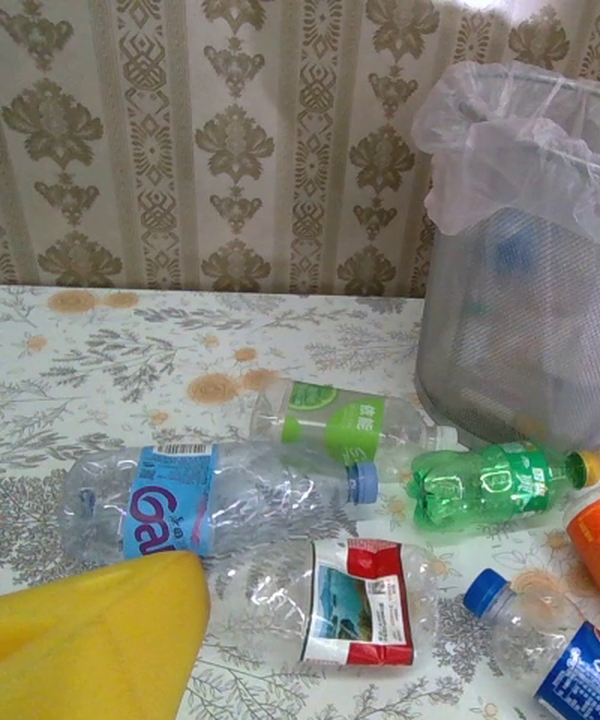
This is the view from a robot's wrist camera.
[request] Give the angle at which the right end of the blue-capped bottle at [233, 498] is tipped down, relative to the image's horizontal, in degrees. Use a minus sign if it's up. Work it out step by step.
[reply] Ends: right [377, 496]; left [60, 500]
Result: -1
